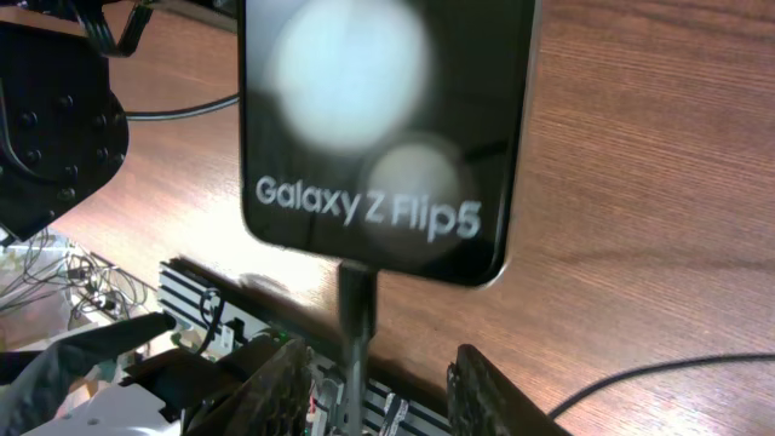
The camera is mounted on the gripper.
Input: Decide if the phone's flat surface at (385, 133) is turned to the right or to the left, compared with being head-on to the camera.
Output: to the left
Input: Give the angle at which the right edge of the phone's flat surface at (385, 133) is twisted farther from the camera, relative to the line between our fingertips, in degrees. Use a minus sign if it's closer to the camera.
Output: -21
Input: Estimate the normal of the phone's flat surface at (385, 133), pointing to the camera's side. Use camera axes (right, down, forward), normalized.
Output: x=-0.36, y=0.17, z=-0.92
